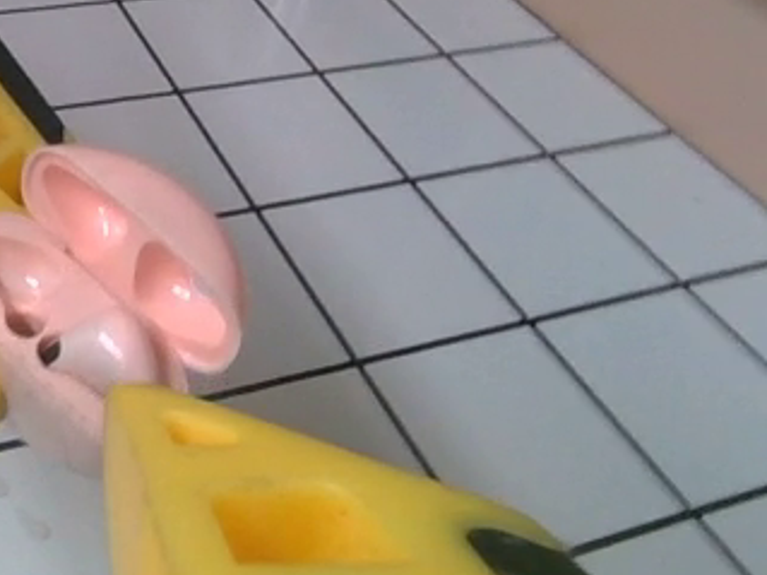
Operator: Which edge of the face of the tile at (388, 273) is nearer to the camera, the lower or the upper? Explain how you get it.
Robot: Normal (right, down, forward): x=0.34, y=-0.64, z=-0.69
Result: the lower edge
